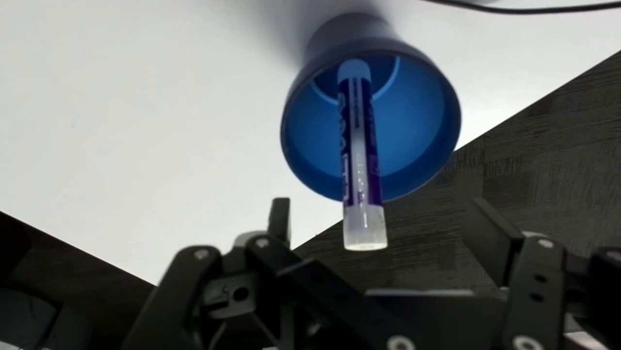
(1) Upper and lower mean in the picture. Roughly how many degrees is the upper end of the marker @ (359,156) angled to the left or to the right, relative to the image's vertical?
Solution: left by 4 deg
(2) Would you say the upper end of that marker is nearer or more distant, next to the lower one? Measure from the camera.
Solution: more distant
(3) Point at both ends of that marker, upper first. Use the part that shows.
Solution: (352,59) and (365,250)
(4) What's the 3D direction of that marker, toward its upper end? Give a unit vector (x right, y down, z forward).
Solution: x=-0.01, y=-0.92, z=0.38
